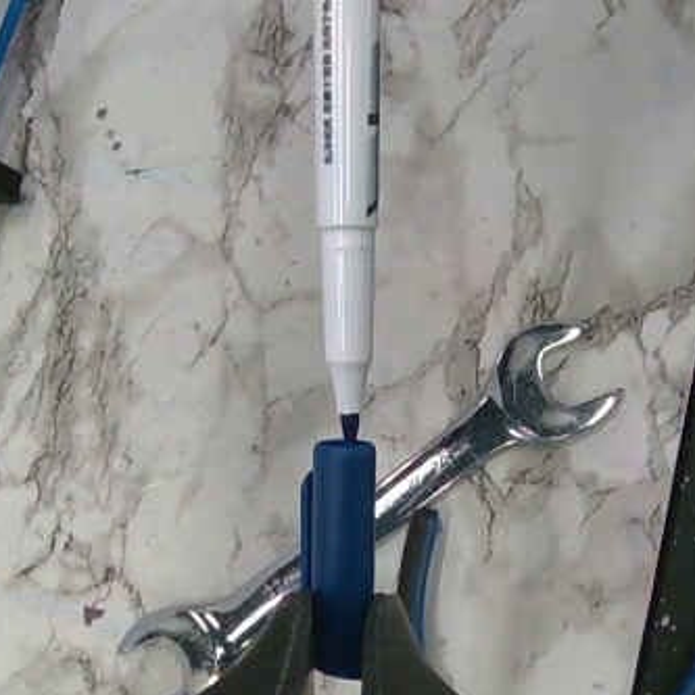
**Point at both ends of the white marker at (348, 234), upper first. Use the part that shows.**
(344, 0) and (351, 437)

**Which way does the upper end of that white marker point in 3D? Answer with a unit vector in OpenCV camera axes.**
x=-0.01, y=-0.99, z=-0.10

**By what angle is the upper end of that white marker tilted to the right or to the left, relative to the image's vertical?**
To the left by 1°.

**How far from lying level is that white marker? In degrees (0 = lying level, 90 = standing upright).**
27°.

